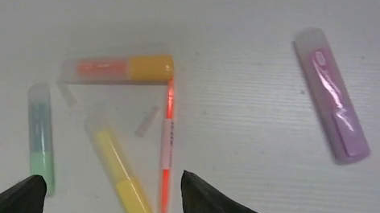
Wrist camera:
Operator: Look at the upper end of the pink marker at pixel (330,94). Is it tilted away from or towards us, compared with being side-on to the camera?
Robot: Away from us
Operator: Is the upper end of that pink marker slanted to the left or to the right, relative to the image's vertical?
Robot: To the left
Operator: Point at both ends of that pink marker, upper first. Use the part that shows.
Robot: (305,29) and (355,162)
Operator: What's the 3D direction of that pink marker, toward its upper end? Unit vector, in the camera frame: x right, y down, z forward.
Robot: [-0.26, -0.93, 0.26]
